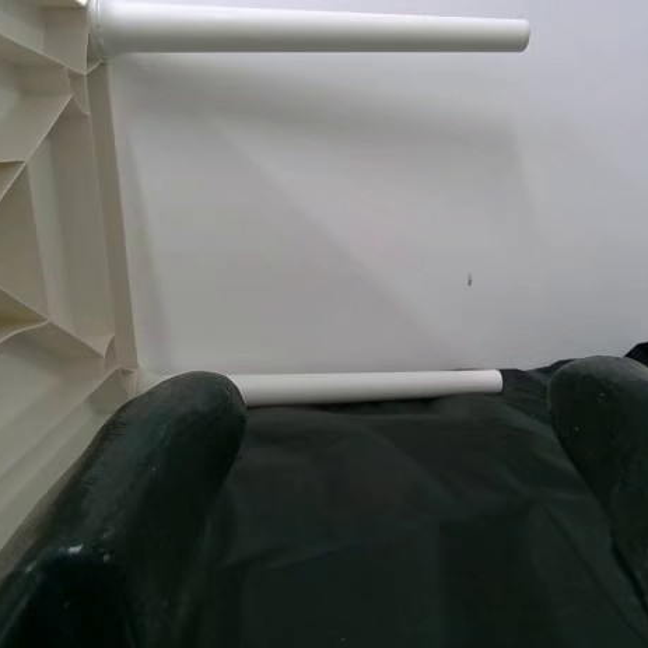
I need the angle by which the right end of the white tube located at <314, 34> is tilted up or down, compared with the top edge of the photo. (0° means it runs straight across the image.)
0 degrees
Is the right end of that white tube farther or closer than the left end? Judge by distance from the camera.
farther
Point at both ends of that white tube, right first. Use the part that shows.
<529, 35> and <91, 33>
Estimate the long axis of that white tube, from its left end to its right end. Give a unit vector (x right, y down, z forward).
x=0.98, y=-0.10, z=0.16
